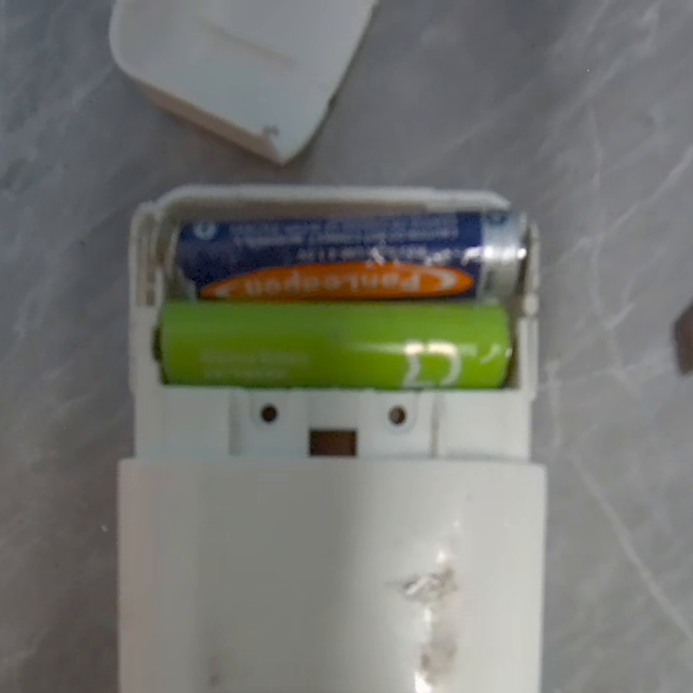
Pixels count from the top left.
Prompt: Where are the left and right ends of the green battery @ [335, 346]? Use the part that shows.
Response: [158, 343] and [511, 349]

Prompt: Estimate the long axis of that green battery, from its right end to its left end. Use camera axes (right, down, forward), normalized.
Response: (-1.00, -0.02, 0.04)

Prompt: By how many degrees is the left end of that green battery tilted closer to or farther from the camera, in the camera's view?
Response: Farther from the camera by 3 deg

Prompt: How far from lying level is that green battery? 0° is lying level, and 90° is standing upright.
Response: 16 deg

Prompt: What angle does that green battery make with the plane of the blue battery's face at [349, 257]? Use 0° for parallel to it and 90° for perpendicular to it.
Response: 1 deg

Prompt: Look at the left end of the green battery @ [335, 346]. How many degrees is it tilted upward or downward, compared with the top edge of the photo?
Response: Upward by 1 deg

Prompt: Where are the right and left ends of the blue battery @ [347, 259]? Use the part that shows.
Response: [525, 259] and [170, 260]

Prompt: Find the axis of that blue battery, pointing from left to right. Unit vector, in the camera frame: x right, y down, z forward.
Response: (1.00, 0.00, -0.02)

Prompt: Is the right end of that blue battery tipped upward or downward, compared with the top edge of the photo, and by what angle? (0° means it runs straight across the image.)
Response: 0 deg

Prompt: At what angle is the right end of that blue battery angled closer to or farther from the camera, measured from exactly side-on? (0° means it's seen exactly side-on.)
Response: Closer to the camera by 1 deg

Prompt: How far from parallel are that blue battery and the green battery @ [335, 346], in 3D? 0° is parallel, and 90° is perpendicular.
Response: 1 deg

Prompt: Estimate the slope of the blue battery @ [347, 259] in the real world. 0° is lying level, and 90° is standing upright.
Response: 17 deg

